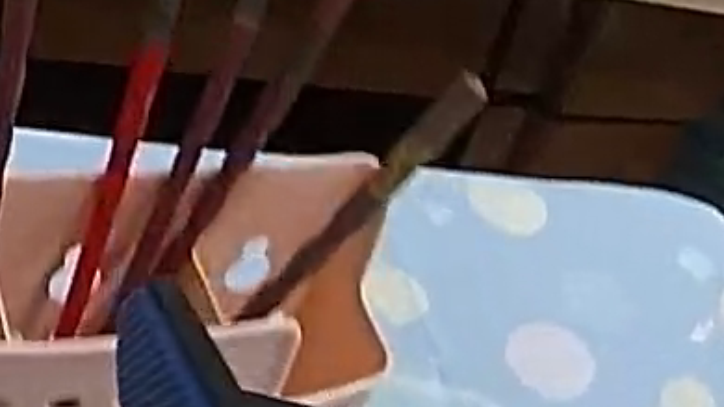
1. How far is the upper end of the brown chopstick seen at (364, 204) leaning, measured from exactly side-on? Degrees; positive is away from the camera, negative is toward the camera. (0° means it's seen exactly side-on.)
-21
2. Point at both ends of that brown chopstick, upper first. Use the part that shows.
(480, 81) and (243, 321)
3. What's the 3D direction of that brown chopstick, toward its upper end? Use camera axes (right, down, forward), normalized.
[0.67, -0.65, -0.36]
